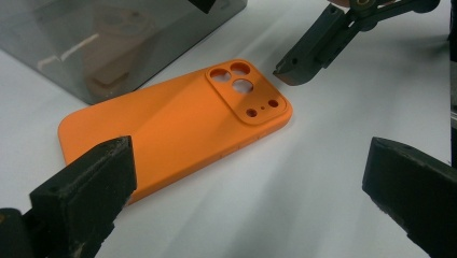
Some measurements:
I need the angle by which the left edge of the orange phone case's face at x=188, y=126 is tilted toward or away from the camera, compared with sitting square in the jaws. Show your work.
Normal (right, down, forward): (0.09, -0.56, -0.82)
Line between the fingertips: (1.00, 0.00, 0.00)
Result: 5 deg toward
